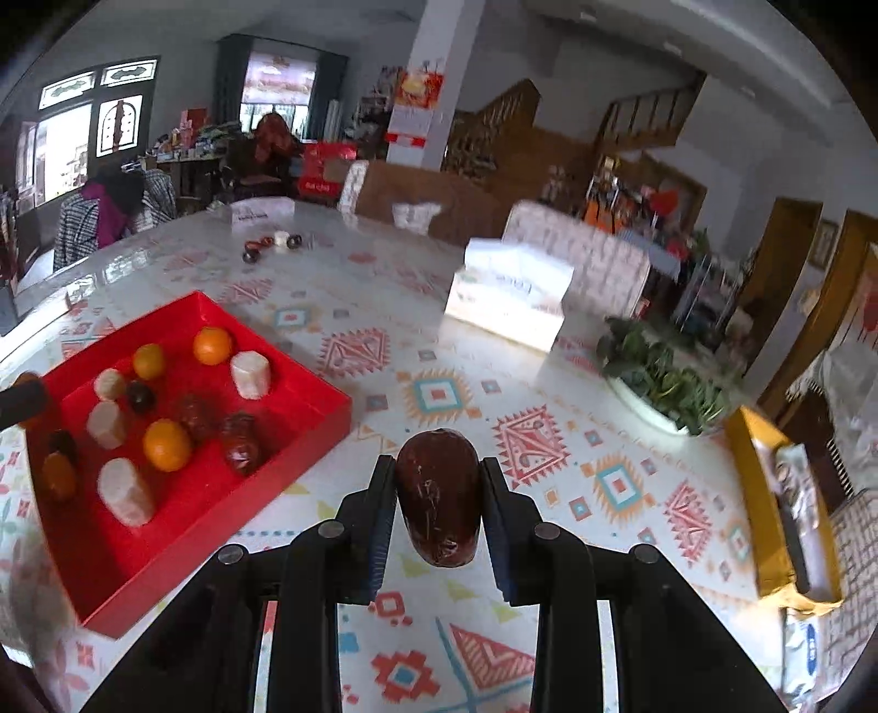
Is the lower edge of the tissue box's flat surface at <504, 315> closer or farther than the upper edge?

farther

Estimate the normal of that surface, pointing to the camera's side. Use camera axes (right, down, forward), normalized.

x=-0.25, y=0.48, z=-0.84

